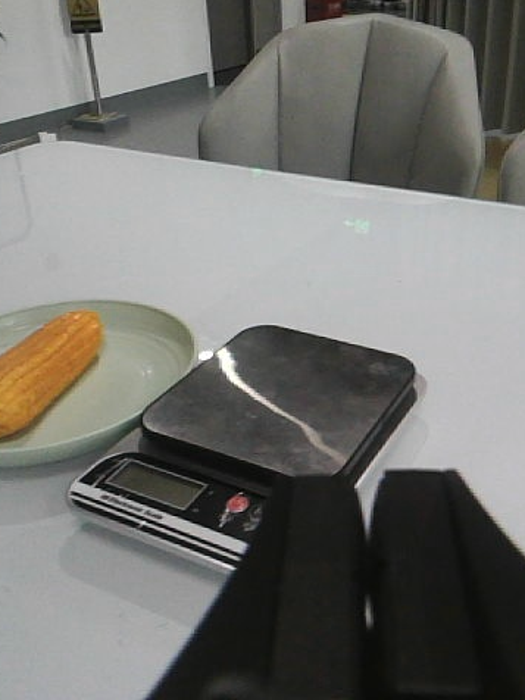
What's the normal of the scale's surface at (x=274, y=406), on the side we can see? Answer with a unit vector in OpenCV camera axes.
(-0.06, -0.86, -0.51)

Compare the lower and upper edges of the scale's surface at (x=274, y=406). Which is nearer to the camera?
Lower

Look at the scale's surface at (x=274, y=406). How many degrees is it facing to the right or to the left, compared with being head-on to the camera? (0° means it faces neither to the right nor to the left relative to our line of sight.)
Left by 5 degrees

